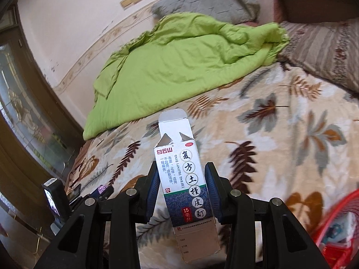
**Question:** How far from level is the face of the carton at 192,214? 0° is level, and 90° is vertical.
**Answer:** 49°.

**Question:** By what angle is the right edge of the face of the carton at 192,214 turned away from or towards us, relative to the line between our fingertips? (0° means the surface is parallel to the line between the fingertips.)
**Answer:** Away from us by 6°.

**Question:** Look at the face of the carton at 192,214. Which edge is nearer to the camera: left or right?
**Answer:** The left edge.

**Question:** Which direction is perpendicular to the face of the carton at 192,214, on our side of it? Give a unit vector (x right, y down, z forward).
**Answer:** x=0.09, y=-0.23, z=-0.97

